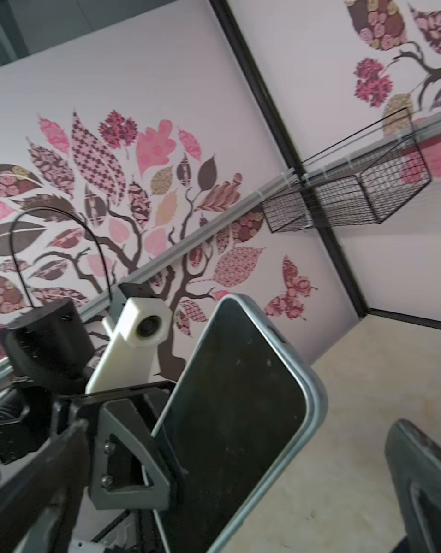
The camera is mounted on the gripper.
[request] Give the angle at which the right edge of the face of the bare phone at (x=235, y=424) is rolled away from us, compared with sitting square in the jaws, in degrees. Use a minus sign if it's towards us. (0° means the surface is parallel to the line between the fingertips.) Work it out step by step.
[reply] Normal (right, down, forward): x=-0.77, y=-0.06, z=-0.63
Line between the fingertips: x=1.00, y=0.00, z=-0.04
Result: -48
